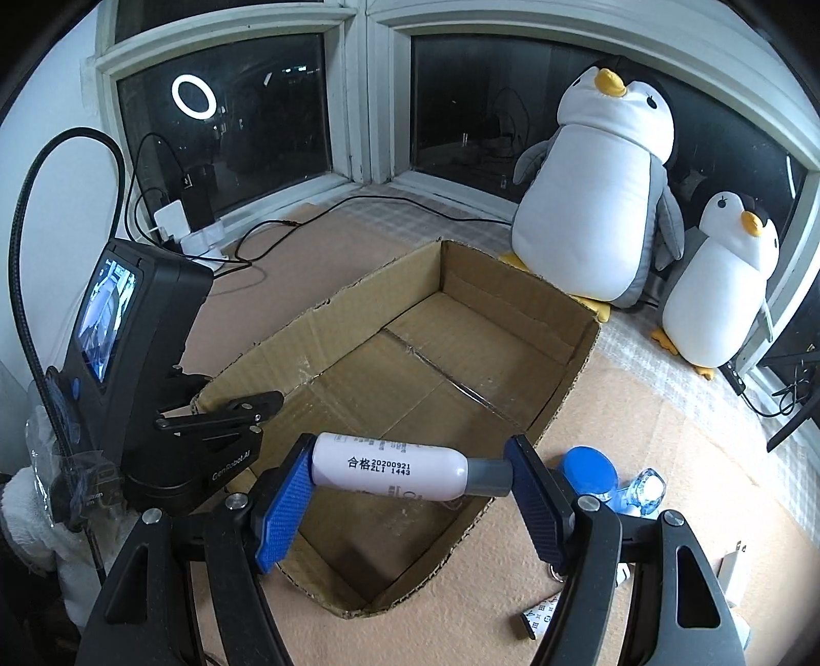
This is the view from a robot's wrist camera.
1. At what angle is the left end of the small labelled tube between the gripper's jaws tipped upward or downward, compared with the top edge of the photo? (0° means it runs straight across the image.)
6° up
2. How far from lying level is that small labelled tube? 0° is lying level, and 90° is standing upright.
6°
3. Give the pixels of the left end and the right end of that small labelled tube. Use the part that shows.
(311, 458) and (512, 479)
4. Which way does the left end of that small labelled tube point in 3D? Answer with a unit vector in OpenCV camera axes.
x=-0.99, y=-0.14, z=-0.03
